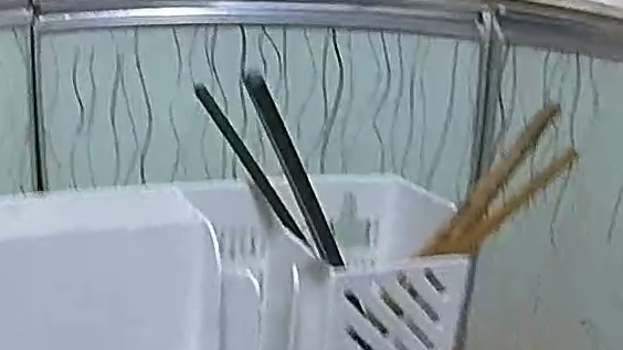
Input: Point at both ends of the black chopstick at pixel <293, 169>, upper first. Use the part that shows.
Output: <250, 70> and <335, 269>
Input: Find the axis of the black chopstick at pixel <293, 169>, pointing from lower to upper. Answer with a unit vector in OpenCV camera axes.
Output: (-0.33, -0.81, -0.49)
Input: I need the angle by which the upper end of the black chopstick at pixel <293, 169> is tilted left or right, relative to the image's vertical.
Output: 23 deg left.
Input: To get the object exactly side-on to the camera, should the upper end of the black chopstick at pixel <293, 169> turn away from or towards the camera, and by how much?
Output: Turn it 29 deg away from the camera.
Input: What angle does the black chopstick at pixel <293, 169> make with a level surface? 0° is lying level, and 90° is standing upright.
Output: 62 deg.
